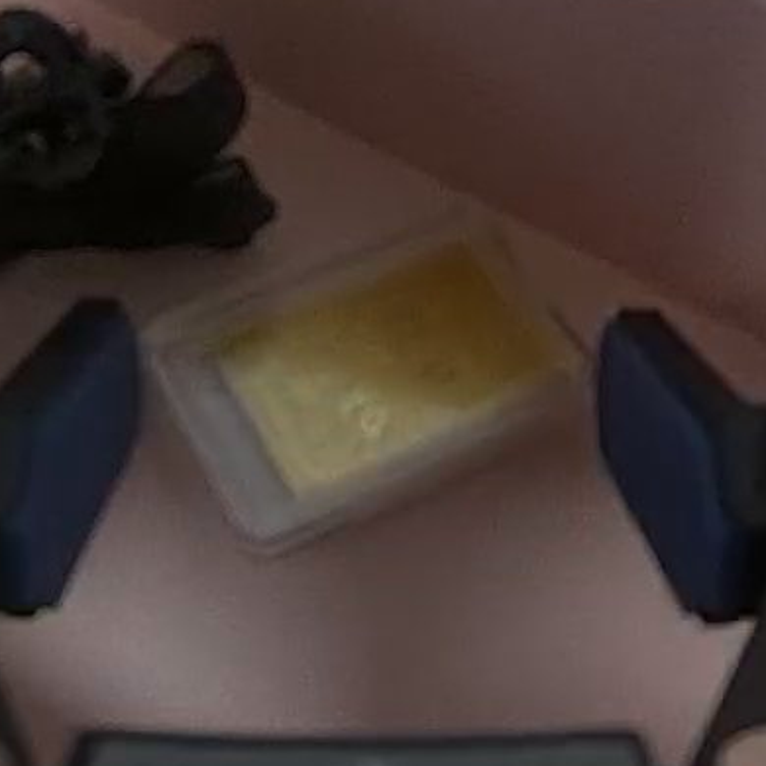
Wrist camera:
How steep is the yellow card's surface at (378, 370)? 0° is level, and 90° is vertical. 5°
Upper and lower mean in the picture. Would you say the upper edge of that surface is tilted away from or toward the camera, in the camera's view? Away
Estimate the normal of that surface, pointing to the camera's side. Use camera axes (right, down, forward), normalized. (0.11, -0.38, -0.92)
